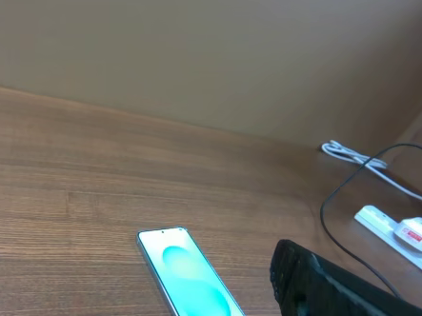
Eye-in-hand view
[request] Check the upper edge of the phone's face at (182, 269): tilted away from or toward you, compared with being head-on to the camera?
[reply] away
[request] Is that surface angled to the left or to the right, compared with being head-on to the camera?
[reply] right
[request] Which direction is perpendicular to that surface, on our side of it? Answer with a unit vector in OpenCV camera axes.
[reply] x=0.39, y=-0.81, z=-0.44
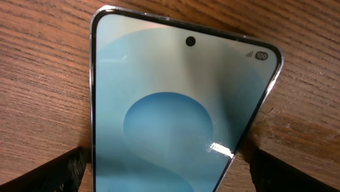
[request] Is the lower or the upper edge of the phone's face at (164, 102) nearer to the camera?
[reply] upper
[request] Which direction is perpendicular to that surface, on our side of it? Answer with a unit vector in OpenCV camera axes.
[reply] x=0.01, y=0.43, z=-0.90
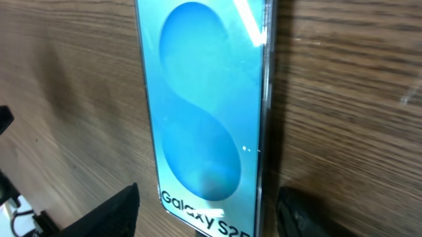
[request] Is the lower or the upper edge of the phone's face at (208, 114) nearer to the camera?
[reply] upper
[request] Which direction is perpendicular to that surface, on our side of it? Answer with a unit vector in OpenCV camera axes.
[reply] x=-0.59, y=0.28, z=-0.76
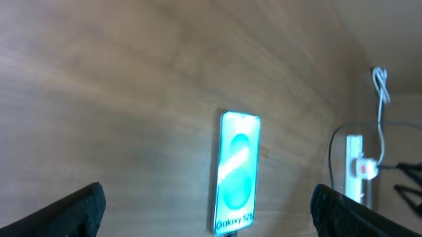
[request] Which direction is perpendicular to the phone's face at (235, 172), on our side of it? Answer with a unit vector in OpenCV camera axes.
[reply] x=0.62, y=0.00, z=-0.78
